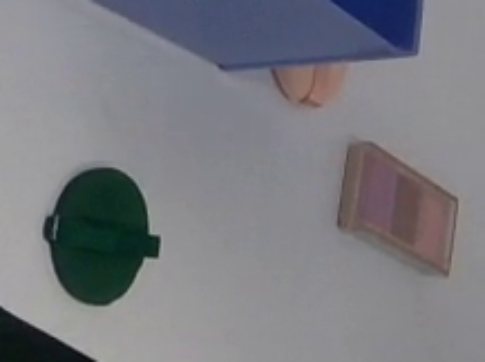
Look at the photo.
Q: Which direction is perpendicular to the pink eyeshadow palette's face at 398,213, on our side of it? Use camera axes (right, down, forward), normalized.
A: [0.85, 0.00, -0.52]
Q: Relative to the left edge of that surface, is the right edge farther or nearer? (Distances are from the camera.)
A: Farther
